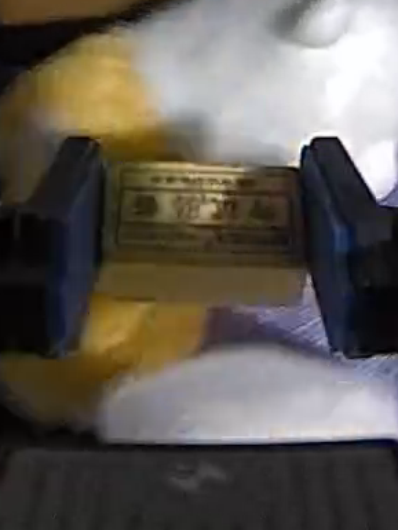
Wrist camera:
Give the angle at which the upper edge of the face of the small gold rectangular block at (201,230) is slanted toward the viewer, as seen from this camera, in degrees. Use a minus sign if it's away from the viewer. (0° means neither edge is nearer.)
-23
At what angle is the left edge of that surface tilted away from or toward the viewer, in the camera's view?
Away by 1°
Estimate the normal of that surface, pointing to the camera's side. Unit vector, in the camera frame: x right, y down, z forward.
[-0.02, -0.36, -0.93]
